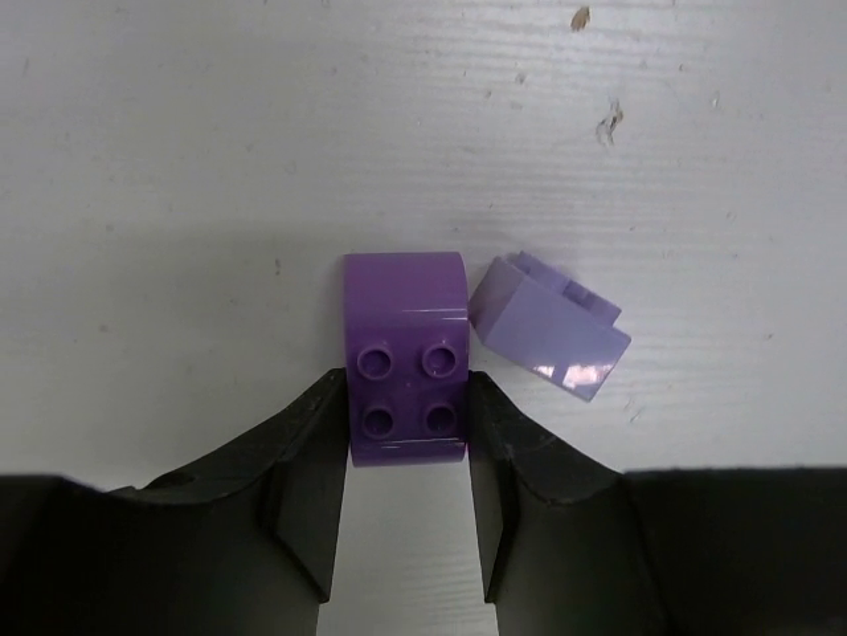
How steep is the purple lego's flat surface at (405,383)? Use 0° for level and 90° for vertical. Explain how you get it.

Normal (right, down, forward): (0.06, 0.26, -0.96)
Up: (0.07, 0.26, -0.96)
Result: 1°

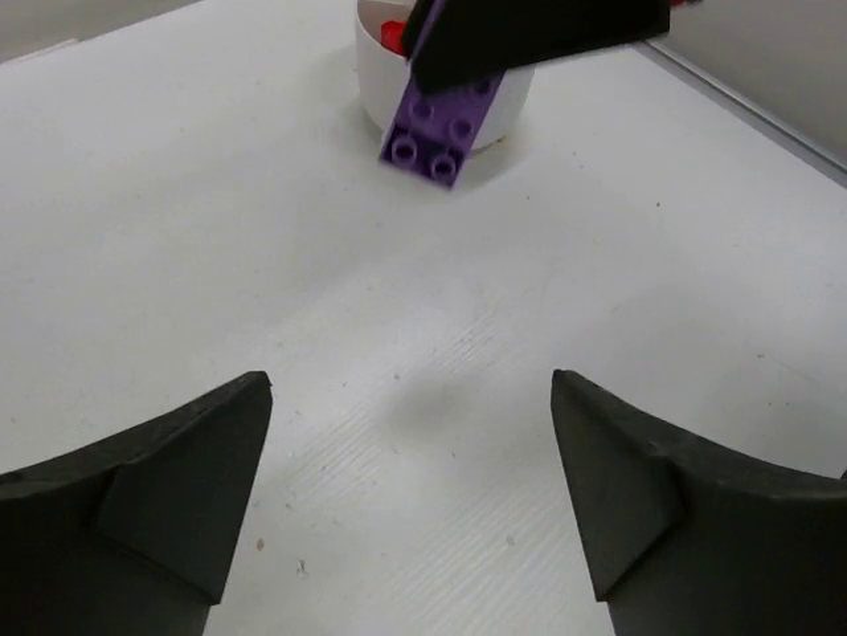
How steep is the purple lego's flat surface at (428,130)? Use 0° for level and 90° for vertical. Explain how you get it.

Normal (right, down, forward): (-0.06, 0.51, -0.86)
Up: (0.07, -0.50, -0.86)
Result: 61°

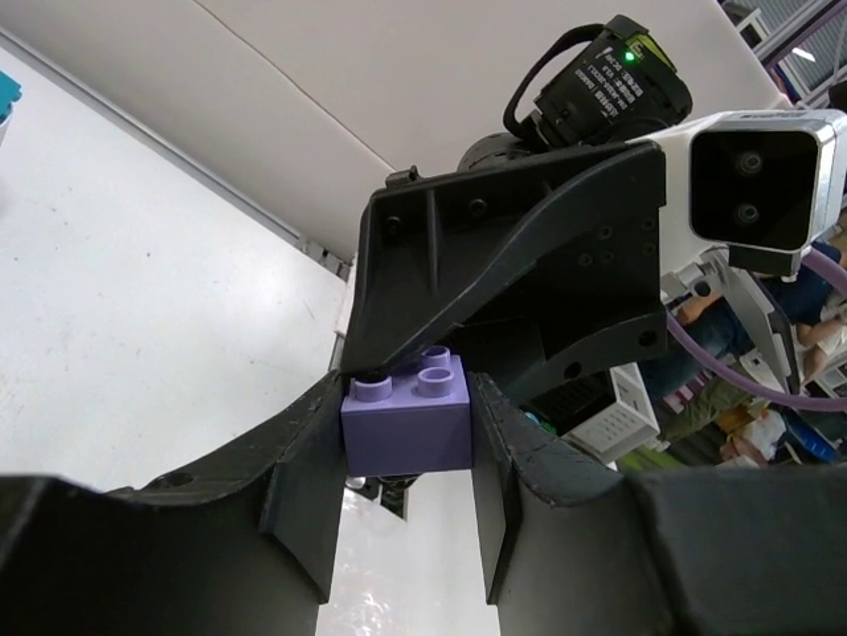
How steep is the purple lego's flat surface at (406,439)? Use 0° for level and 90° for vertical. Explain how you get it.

Normal (right, down, forward): (0.03, 0.40, -0.92)
Up: (0.65, -0.59, -0.48)
Result: 77°

